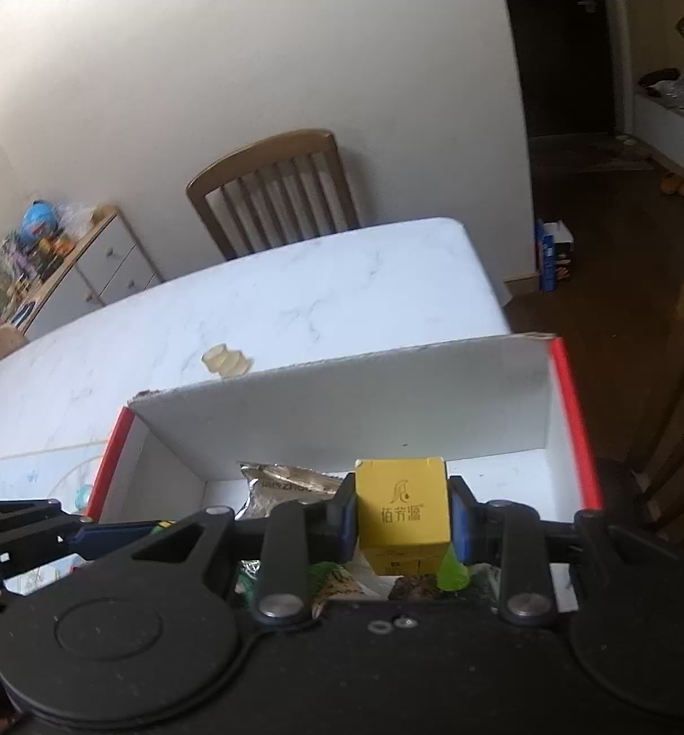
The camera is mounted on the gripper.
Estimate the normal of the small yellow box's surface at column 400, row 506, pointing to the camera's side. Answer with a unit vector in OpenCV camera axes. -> (-0.16, -0.53, -0.83)
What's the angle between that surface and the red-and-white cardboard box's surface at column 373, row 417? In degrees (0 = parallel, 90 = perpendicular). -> 76°
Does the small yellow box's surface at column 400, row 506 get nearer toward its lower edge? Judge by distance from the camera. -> Yes
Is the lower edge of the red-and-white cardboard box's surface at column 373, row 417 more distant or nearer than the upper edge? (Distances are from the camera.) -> More distant
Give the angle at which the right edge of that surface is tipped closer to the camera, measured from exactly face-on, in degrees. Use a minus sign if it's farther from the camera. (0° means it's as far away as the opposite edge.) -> 6
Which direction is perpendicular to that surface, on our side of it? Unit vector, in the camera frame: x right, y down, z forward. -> (-0.12, 0.70, -0.70)
